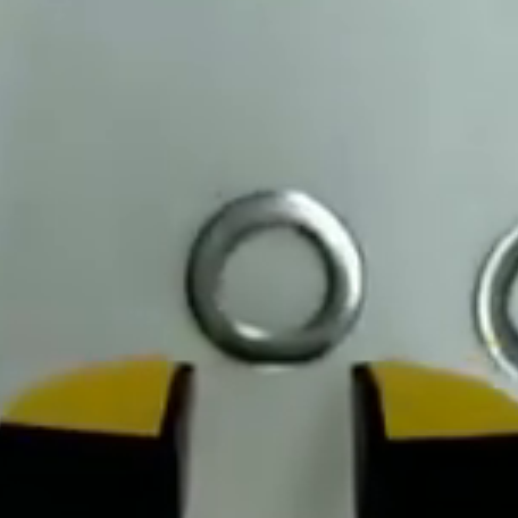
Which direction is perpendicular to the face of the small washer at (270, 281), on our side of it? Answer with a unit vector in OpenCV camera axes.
(0.00, -0.01, -1.00)

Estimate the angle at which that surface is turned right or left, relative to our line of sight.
right by 1°

